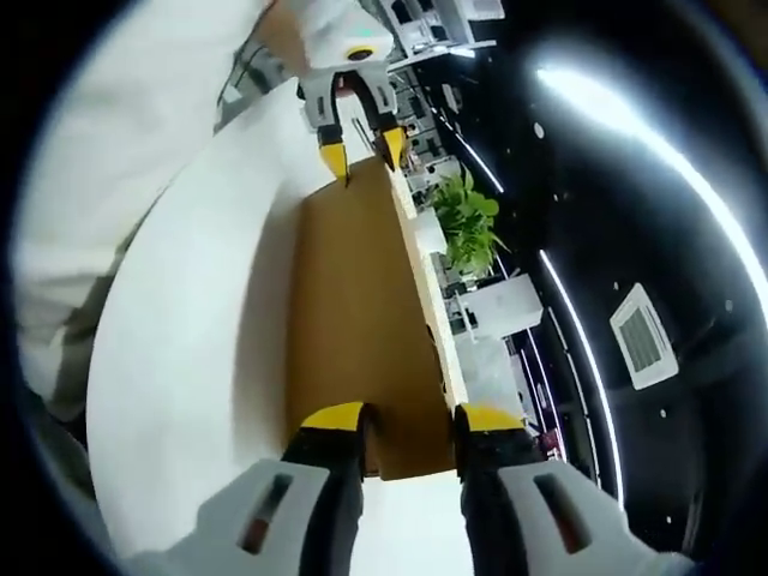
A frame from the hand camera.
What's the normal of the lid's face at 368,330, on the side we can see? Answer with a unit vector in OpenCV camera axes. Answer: (-0.49, -0.44, -0.76)
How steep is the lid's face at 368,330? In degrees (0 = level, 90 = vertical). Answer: 87°
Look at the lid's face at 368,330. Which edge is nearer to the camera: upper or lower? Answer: Lower
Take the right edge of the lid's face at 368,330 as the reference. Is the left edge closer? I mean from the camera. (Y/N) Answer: N
